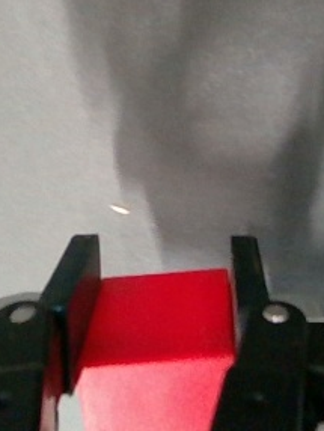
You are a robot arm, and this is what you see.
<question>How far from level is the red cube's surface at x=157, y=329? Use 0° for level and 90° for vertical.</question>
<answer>87°</answer>
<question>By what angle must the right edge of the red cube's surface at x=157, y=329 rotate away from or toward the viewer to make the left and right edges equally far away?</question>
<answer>turn it 6° away from the viewer</answer>
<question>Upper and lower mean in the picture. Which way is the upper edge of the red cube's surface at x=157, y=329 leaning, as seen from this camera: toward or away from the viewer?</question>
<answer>away from the viewer</answer>
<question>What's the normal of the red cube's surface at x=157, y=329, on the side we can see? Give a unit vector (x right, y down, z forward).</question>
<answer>[-0.07, -0.78, -0.62]</answer>
